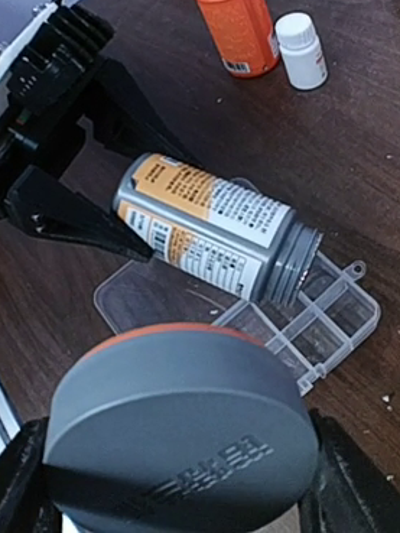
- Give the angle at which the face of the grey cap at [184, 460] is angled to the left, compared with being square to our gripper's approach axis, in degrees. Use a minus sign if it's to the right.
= -5
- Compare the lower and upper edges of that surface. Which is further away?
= Lower.
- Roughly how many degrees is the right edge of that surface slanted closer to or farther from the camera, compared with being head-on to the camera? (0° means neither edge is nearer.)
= Farther by 8 degrees.
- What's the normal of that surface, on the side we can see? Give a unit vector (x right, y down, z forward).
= x=0.13, y=0.40, z=-0.91
